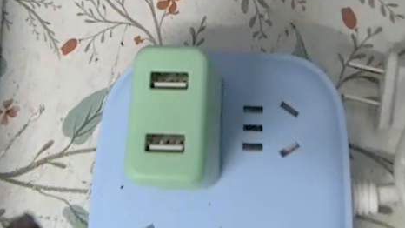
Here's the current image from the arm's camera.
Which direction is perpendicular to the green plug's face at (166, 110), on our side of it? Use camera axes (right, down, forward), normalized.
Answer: x=-0.09, y=-0.09, z=-0.99
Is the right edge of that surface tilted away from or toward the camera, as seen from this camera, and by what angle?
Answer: toward by 9 deg
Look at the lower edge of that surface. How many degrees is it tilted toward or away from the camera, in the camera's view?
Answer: toward by 6 deg
